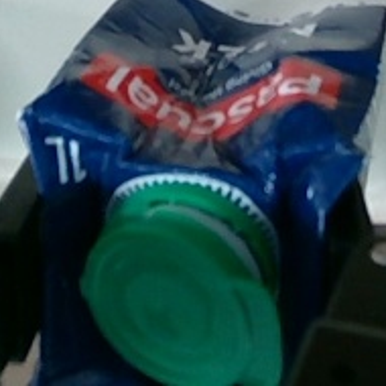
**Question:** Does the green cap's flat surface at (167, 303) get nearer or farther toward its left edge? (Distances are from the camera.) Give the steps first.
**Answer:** Normal (right, down, forward): (-0.33, 0.50, -0.80)
Result: Farther

